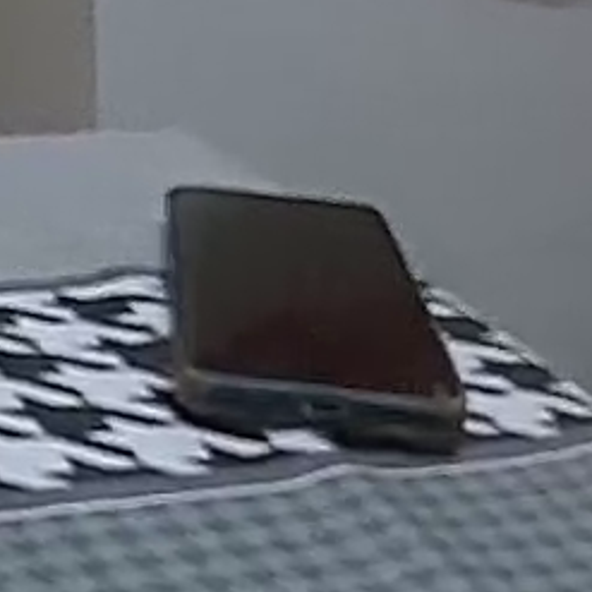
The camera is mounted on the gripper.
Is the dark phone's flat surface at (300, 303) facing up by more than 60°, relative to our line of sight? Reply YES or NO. YES
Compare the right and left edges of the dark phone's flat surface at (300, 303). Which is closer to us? Left.
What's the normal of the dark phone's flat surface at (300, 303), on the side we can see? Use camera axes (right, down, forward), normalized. x=0.11, y=-0.93, z=-0.36
